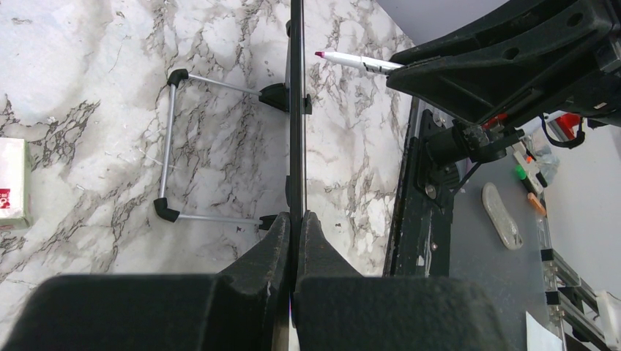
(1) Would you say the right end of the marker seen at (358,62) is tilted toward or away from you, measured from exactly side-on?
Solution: Away.
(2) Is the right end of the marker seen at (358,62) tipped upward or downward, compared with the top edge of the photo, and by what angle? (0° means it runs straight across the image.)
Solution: Down by 12°.
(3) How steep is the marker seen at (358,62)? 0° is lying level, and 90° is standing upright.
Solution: 27°.
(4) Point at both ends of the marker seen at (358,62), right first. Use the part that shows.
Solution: (401,71) and (315,53)
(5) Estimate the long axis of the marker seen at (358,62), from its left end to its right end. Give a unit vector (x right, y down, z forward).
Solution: (0.98, 0.15, 0.12)
